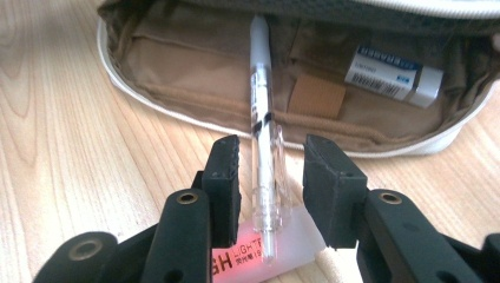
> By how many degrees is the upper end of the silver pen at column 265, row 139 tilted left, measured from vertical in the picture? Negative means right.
4
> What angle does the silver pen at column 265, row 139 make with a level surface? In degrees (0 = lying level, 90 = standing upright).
0 degrees
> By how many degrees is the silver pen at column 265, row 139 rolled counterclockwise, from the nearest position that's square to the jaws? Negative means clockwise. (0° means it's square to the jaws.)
3
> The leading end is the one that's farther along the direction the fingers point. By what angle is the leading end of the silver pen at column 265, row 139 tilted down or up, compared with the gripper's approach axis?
48 degrees up
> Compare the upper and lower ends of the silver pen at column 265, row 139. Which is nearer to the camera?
Lower
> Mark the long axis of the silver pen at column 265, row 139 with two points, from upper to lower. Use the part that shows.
column 256, row 15 and column 274, row 263
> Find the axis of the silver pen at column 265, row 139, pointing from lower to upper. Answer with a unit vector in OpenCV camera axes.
[-0.04, -0.91, 0.41]
